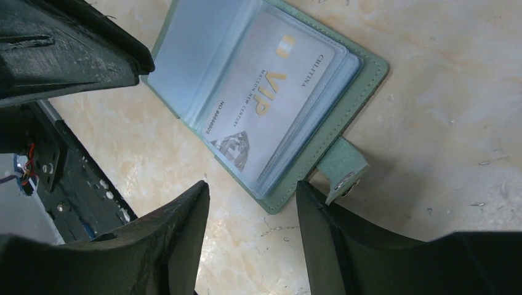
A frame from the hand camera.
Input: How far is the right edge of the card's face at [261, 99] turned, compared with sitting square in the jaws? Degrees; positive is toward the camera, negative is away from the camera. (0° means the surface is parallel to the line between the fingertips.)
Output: 35
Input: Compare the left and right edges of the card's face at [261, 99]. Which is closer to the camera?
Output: Right.
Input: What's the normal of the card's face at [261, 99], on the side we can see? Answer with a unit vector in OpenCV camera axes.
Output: x=-0.57, y=0.02, z=-0.82
